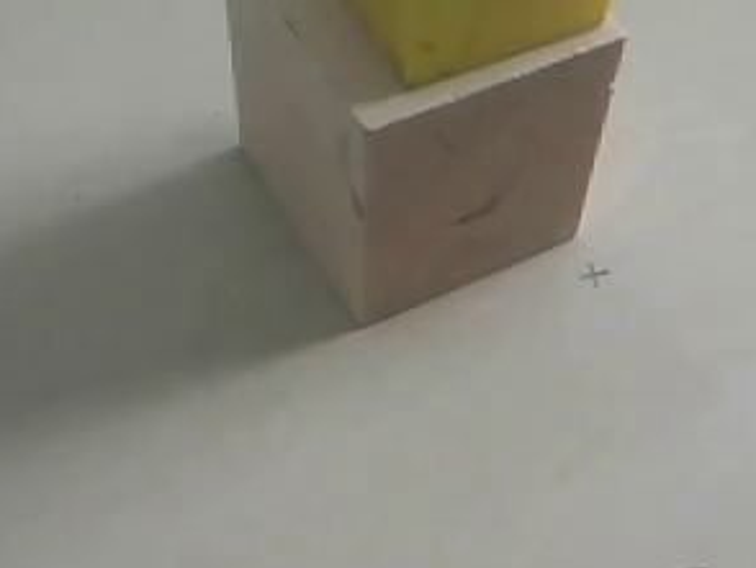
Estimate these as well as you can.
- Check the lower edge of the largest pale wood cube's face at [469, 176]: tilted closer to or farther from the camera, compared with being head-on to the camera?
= Farther.
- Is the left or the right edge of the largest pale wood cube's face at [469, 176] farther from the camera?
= Right.
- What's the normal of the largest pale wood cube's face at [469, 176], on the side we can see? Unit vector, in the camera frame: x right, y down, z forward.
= x=0.48, y=0.71, z=-0.52
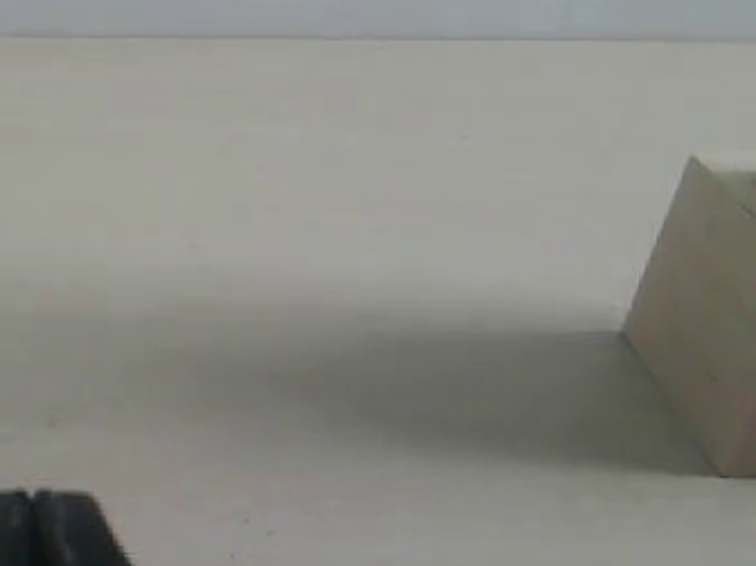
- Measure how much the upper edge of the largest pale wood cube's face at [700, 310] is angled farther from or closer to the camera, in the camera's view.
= 3 degrees farther.
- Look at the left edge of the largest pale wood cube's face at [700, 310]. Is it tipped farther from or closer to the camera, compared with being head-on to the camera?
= Farther.
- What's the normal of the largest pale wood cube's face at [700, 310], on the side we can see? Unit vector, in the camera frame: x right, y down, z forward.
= x=-0.96, y=-0.03, z=-0.27
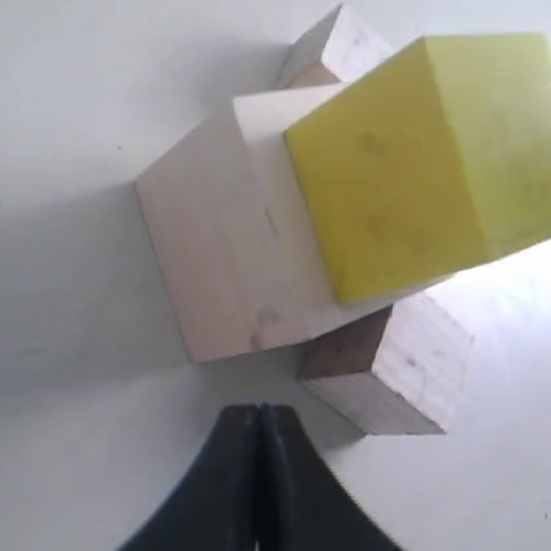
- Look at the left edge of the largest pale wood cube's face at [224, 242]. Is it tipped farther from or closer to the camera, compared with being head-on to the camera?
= Farther.
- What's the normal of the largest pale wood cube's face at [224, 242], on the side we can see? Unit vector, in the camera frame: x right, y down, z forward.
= x=-0.74, y=0.26, z=-0.62
